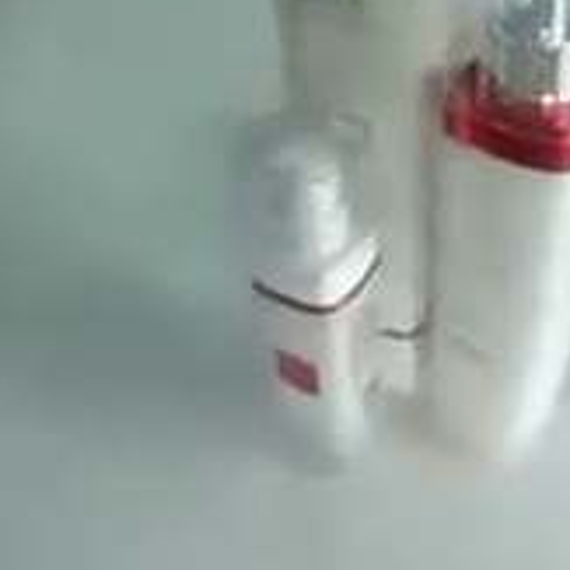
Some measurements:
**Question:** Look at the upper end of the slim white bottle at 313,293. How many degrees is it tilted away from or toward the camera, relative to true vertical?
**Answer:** 5 degrees away from the camera.

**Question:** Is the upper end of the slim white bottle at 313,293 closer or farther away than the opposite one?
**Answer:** Closer.

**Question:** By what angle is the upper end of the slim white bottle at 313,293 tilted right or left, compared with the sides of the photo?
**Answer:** 6 degrees left.

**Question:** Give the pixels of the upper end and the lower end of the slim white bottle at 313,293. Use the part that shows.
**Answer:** 295,119 and 330,467

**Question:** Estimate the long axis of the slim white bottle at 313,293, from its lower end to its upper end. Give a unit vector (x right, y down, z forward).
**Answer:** [-0.10, -0.76, -0.64]

